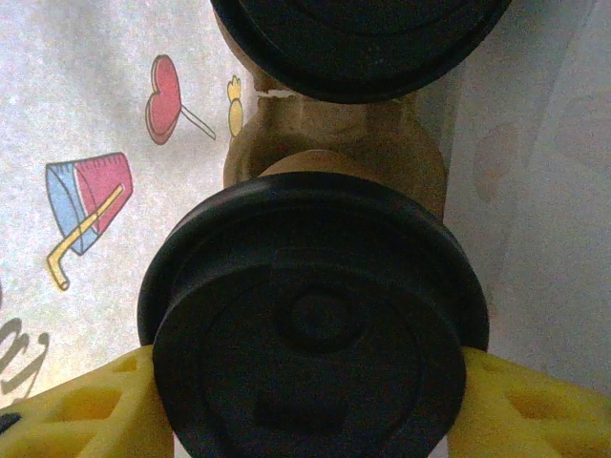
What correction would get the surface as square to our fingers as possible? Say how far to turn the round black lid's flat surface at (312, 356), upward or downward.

0°

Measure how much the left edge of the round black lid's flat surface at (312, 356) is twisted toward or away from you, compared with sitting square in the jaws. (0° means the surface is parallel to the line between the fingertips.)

1° away

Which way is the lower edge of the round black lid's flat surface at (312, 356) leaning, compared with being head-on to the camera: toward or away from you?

Away

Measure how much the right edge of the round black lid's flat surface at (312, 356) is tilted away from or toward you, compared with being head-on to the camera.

1° toward

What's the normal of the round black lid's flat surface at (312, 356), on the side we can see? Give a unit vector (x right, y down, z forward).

x=-0.03, y=0.43, z=-0.90

